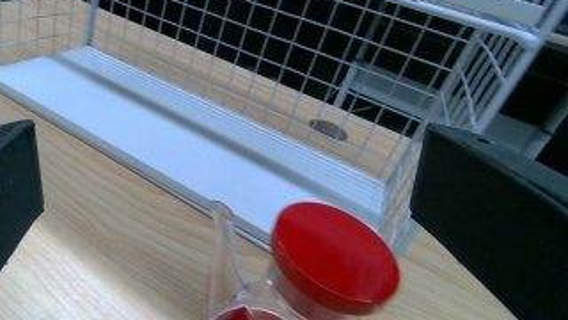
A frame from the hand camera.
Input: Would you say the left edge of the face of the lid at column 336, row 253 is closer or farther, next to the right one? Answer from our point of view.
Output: closer
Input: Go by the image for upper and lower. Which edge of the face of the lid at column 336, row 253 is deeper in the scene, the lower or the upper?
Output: the upper edge
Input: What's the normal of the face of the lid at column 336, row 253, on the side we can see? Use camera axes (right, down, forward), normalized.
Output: x=0.37, y=-0.76, z=-0.53
